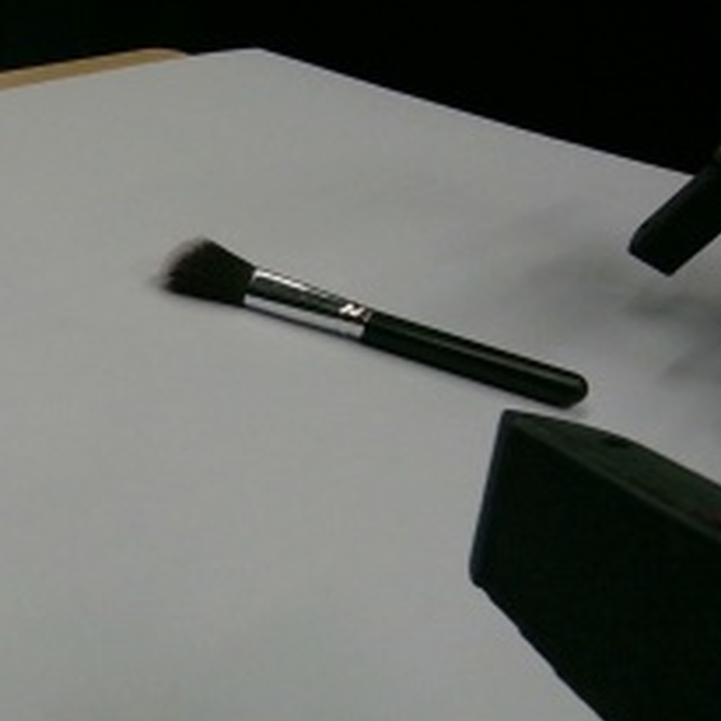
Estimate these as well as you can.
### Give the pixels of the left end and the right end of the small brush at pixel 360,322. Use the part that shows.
170,261 and 585,395

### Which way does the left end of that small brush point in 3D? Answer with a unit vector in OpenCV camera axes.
[-0.94, -0.35, -0.01]

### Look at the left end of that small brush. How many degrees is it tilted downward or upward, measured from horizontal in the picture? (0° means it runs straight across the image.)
18° upward

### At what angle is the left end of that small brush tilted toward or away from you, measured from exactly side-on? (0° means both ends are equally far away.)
0°

